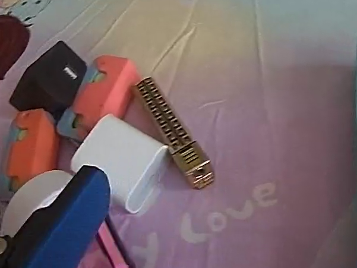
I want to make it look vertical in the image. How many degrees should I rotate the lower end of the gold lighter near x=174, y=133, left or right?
Turn it left by 31 deg
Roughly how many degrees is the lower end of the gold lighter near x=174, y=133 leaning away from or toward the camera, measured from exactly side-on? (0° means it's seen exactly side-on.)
Toward by 39 deg
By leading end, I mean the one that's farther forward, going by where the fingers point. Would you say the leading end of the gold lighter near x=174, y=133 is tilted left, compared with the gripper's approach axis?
Yes
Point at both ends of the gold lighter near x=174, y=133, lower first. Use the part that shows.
x=207, y=186 and x=142, y=79
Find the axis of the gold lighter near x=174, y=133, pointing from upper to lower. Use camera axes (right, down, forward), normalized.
(0.42, 0.68, -0.61)
